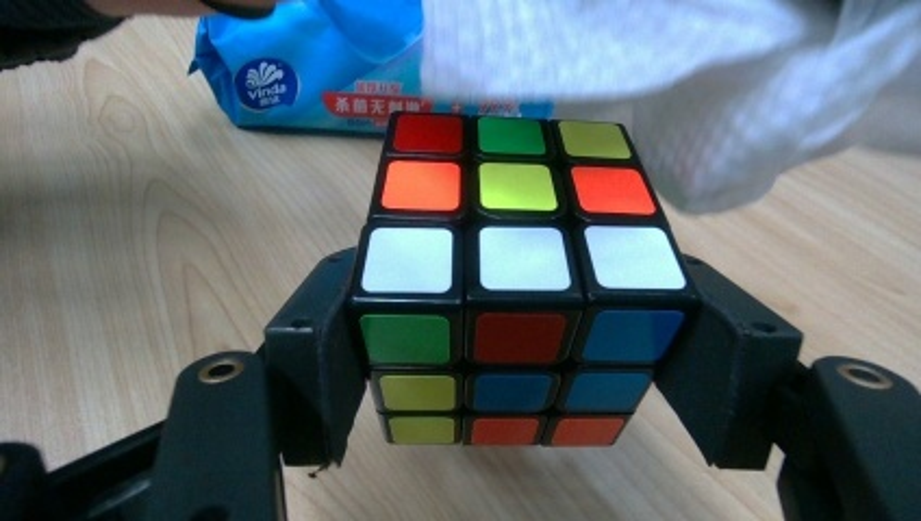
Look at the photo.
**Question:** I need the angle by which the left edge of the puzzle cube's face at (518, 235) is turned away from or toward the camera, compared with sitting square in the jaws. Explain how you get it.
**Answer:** Normal (right, down, forward): (0.03, -0.58, -0.81)
Line between the fingertips: (1.00, 0.01, 0.01)
Result: toward by 1 deg

